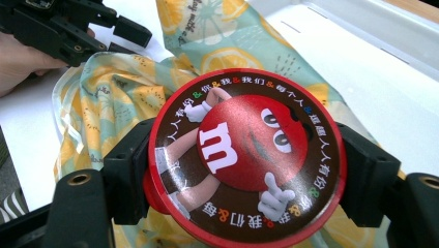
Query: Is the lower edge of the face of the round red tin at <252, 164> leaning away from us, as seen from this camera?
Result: nope
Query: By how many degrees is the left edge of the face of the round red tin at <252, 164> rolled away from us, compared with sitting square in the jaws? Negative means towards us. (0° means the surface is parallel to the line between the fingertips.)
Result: -2
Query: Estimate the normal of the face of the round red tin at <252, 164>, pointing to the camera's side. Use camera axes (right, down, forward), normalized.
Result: [0.04, -0.44, -0.90]
